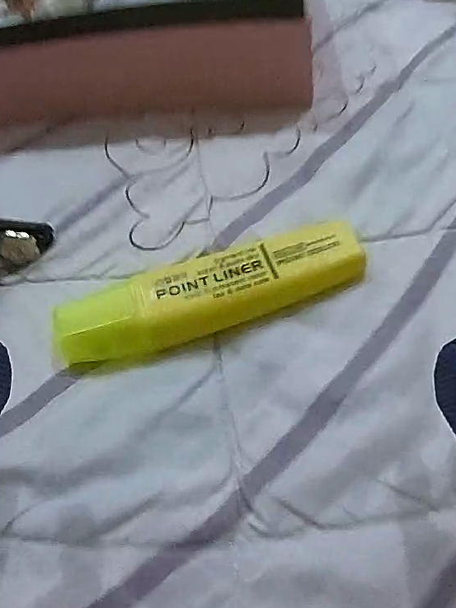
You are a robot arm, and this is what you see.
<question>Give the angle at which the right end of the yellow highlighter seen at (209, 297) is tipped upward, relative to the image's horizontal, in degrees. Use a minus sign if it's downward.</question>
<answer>18</answer>
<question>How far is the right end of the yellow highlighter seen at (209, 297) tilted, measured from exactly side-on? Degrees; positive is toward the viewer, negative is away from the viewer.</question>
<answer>-4</answer>
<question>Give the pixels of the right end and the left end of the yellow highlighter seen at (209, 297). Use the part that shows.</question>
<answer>(361, 244) and (56, 343)</answer>
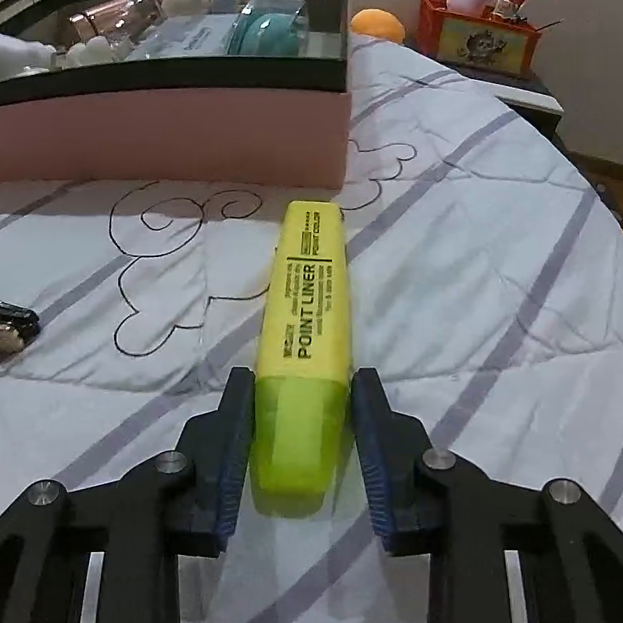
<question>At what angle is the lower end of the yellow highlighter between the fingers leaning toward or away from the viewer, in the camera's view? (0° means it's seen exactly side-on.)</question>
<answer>36 deg toward</answer>
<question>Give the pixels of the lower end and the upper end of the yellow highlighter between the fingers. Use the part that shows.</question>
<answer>(293, 496) and (313, 201)</answer>
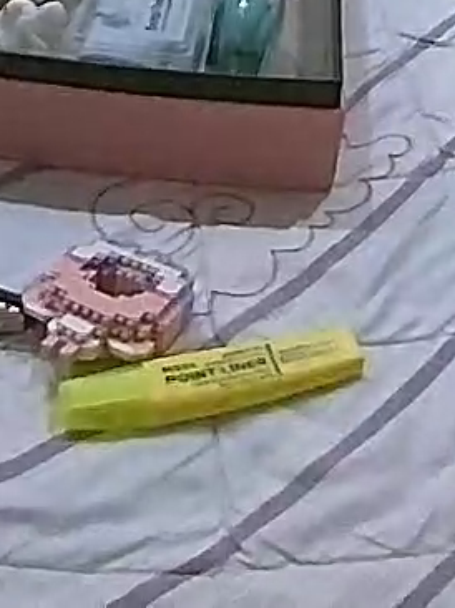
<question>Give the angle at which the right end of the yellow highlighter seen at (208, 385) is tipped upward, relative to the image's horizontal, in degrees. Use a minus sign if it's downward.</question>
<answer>11</answer>
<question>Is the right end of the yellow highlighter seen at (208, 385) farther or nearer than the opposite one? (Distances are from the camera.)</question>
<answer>Farther</answer>
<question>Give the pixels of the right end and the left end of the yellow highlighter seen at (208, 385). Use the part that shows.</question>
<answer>(362, 347) and (51, 410)</answer>
